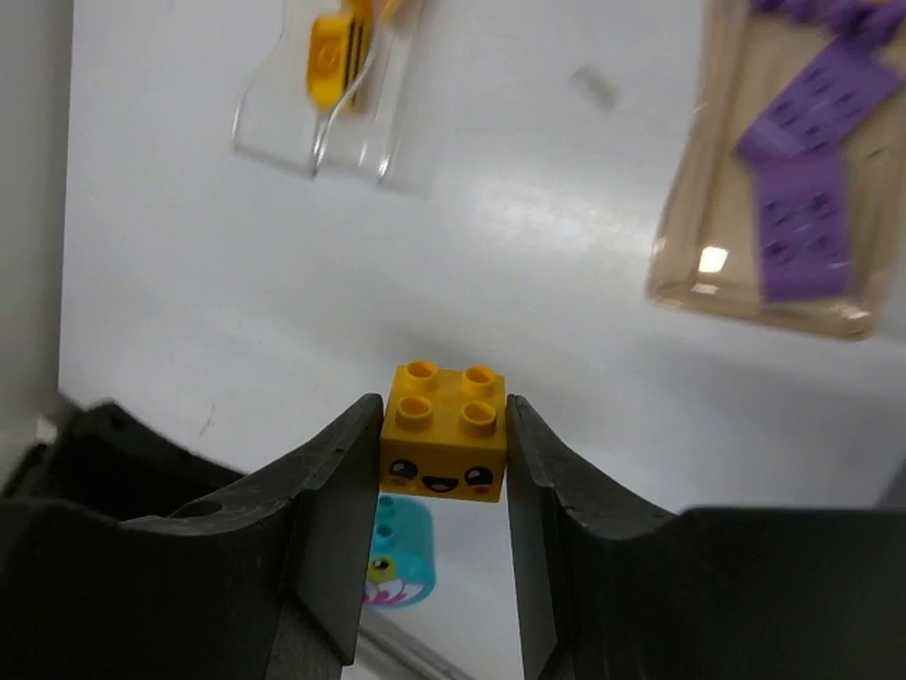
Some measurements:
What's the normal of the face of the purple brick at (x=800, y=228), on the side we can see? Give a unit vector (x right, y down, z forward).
[-0.54, 0.13, -0.83]

